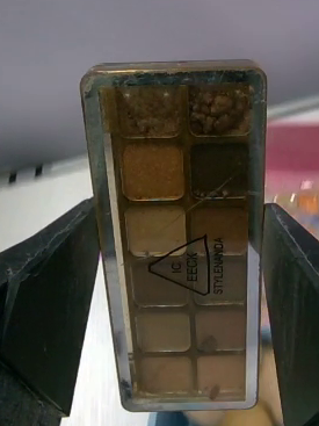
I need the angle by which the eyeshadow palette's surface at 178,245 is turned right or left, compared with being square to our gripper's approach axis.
1° right
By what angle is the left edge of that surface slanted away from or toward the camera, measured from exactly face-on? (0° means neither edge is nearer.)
2° away
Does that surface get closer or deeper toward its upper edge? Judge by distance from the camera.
Closer
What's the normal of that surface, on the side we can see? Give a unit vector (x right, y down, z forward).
[-0.07, 0.44, -0.90]
